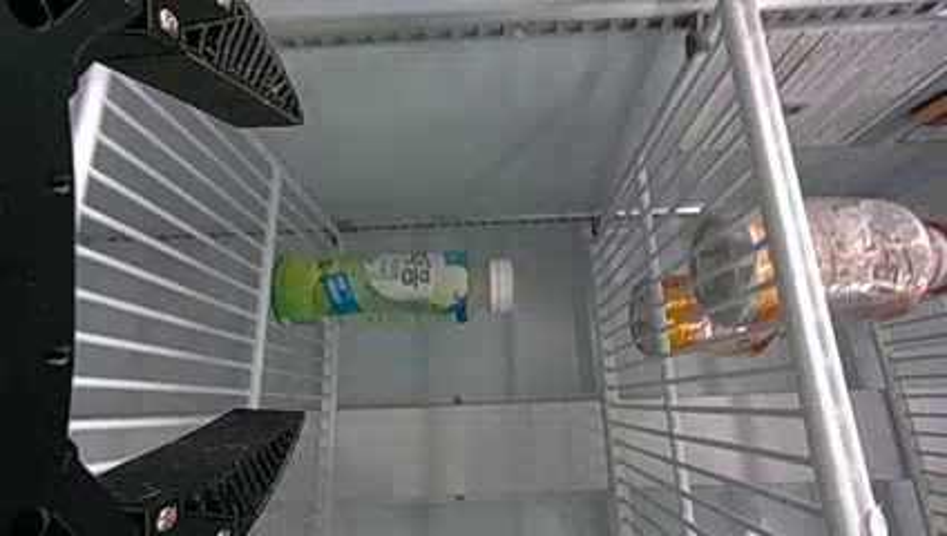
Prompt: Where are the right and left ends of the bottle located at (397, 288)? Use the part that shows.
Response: (512, 286) and (273, 291)

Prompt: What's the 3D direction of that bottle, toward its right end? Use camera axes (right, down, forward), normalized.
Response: [1.00, -0.02, 0.00]

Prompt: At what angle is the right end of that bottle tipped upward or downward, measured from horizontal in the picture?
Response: 1° up.

